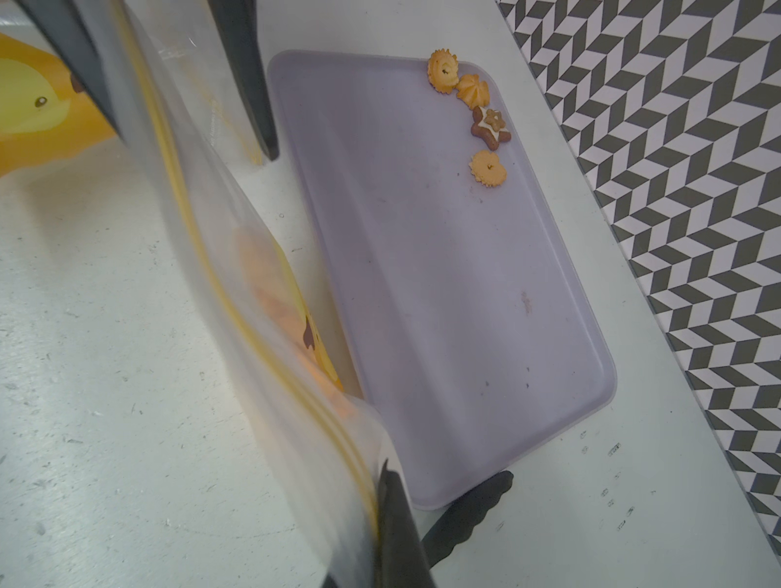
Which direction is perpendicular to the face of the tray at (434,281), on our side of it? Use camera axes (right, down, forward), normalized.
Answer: (0.46, -0.32, -0.83)
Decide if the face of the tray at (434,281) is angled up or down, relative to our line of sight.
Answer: up
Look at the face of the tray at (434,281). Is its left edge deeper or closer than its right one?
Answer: closer
